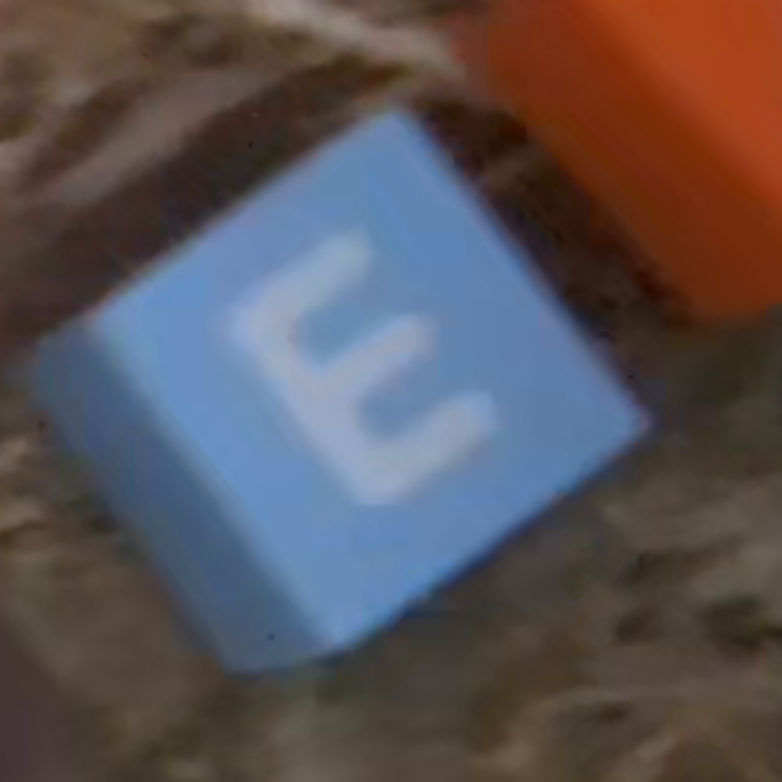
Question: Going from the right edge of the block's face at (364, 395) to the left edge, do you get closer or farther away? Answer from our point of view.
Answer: closer

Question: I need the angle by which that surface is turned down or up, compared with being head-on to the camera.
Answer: 15° up

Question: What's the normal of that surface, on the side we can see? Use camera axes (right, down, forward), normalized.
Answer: [0.52, -0.22, -0.82]

